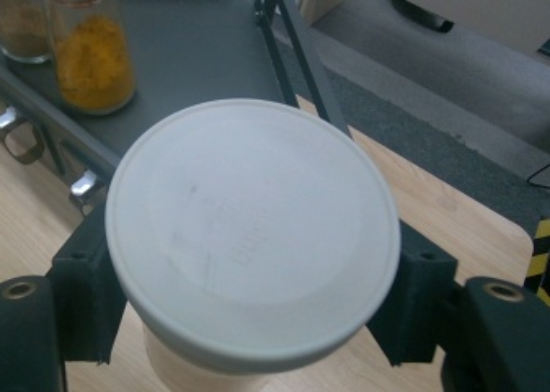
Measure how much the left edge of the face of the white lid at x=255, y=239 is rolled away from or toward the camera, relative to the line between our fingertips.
2° toward the camera
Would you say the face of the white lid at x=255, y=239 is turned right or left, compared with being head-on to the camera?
right
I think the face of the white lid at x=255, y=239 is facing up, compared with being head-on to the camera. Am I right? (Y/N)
Y
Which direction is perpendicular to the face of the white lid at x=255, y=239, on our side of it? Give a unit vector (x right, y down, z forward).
x=0.21, y=-0.52, z=-0.83
